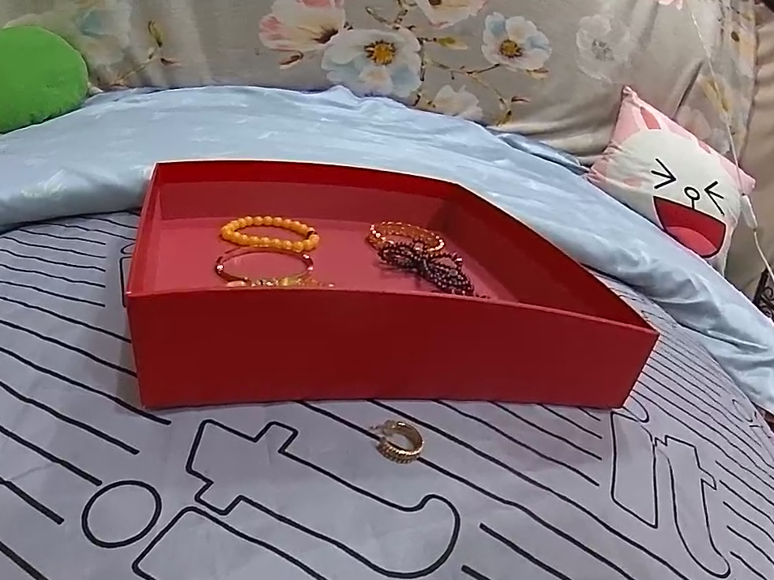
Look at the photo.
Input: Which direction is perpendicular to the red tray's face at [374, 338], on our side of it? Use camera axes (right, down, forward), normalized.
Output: x=0.32, y=0.47, z=-0.82
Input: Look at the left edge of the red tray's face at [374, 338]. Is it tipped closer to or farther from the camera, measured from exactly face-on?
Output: closer
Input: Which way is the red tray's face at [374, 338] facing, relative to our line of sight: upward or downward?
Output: down
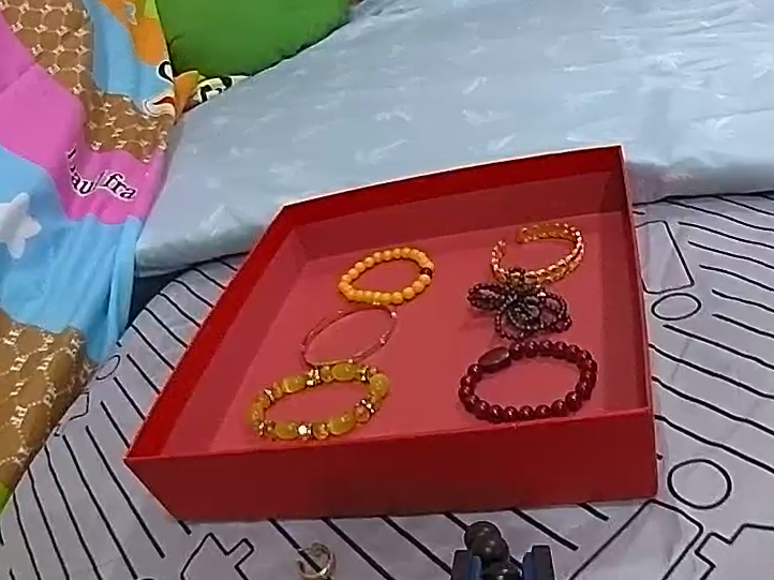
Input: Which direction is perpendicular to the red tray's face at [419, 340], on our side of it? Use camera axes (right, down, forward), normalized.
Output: x=-0.33, y=-0.80, z=-0.51
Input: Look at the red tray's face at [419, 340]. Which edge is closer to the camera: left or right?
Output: right
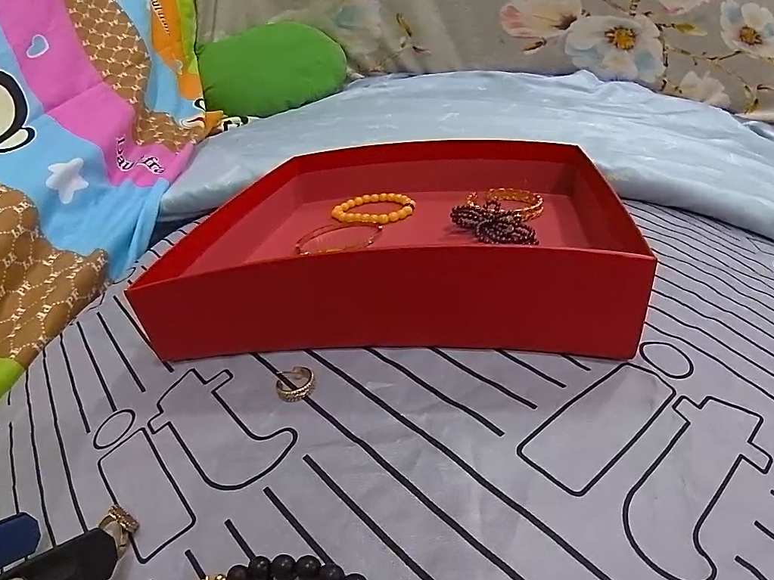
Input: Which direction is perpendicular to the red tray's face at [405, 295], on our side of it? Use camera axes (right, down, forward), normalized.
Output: x=-0.19, y=0.52, z=-0.83
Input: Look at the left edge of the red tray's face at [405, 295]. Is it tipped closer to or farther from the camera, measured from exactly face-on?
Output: farther
